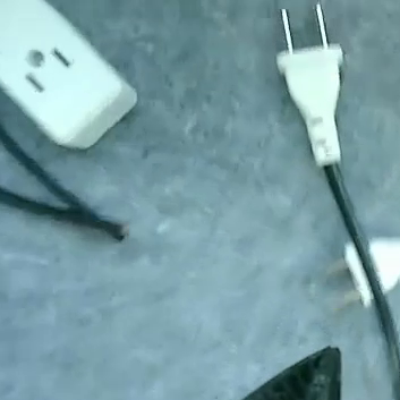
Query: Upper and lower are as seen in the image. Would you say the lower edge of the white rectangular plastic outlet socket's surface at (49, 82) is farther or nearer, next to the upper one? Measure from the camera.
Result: nearer
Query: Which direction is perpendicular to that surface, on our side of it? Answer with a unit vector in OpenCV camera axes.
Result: [-0.01, -0.27, -0.96]
